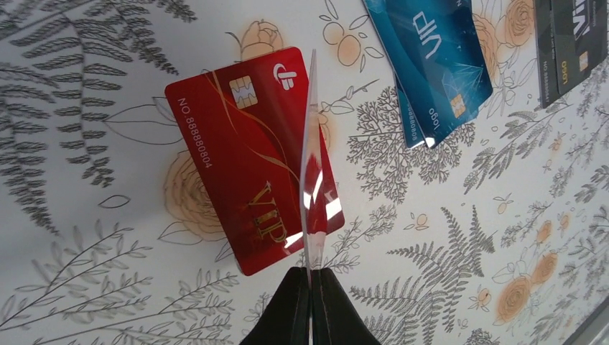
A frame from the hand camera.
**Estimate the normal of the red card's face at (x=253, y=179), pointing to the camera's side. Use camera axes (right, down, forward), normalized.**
[0.29, 0.27, -0.92]

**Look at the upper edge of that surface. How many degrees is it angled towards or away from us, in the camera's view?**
17° towards us

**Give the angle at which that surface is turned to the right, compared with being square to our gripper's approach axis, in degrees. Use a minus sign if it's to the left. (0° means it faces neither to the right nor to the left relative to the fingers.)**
18

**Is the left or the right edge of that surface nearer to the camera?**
the left edge

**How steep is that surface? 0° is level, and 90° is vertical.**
7°

